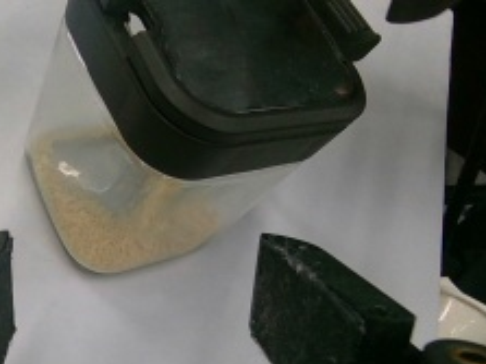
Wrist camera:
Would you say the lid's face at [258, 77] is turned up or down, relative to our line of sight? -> up
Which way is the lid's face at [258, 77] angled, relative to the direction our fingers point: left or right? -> right
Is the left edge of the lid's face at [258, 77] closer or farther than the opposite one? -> closer
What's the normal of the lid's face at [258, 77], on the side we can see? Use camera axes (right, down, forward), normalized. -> [0.53, -0.53, -0.66]
